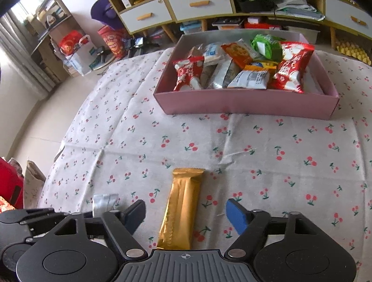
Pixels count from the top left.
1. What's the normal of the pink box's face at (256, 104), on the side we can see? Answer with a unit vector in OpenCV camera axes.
(-0.19, 0.85, -0.48)
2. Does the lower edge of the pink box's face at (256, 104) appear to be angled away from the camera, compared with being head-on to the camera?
Yes
